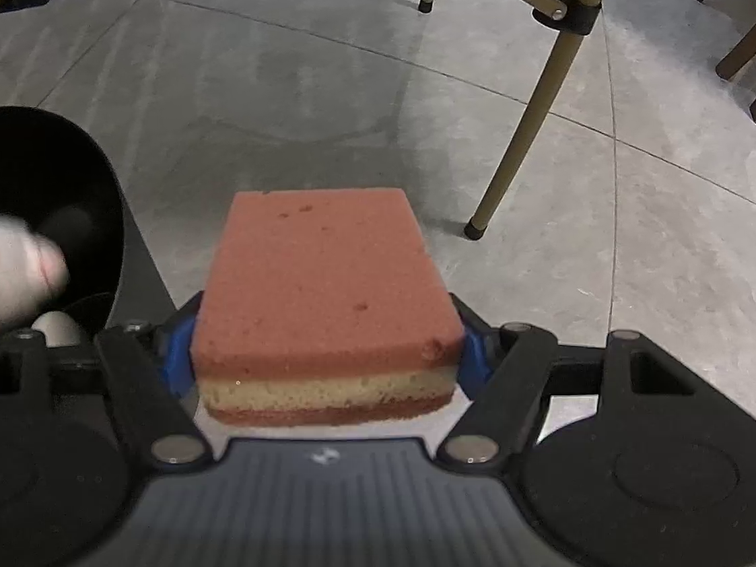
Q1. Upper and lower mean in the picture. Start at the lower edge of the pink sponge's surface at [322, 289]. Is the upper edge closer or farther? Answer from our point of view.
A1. farther

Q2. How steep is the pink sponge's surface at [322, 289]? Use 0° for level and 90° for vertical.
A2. 28 degrees

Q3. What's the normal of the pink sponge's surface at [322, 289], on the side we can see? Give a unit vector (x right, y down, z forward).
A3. (0.05, -0.78, -0.63)

